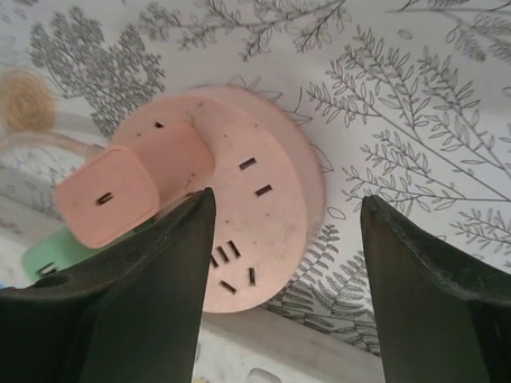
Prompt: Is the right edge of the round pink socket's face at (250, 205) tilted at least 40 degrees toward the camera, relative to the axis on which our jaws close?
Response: no

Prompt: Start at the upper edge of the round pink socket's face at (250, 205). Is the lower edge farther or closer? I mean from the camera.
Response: farther

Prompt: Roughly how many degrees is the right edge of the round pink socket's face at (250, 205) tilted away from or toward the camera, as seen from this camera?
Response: 23 degrees toward

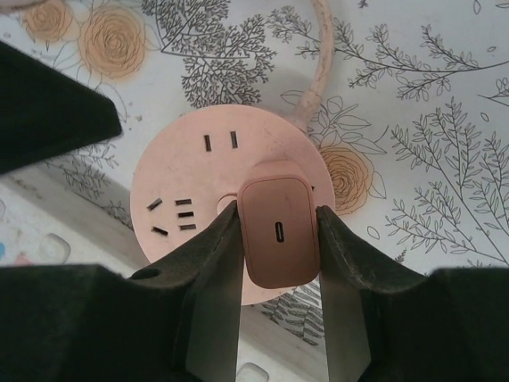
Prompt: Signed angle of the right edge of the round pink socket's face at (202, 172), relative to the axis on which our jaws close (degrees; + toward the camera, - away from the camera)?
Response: 0

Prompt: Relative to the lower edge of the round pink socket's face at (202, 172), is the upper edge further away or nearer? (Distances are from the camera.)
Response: nearer

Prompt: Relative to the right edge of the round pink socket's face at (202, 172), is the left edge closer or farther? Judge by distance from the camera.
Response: farther

